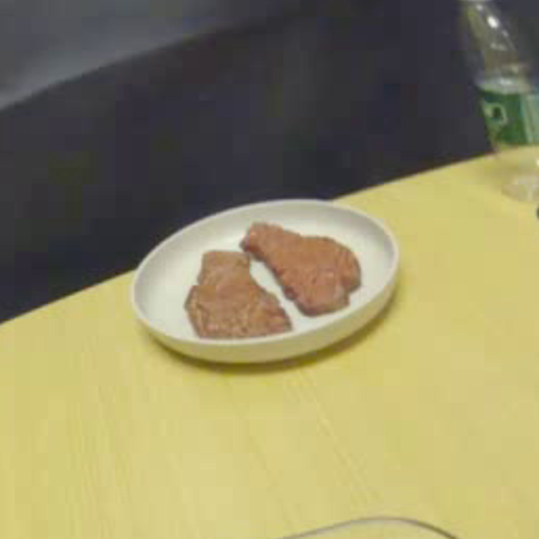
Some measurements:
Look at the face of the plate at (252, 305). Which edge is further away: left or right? left
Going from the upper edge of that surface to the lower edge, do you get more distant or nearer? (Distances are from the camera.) nearer
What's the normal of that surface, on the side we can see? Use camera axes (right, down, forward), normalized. x=-0.23, y=-0.81, z=-0.54
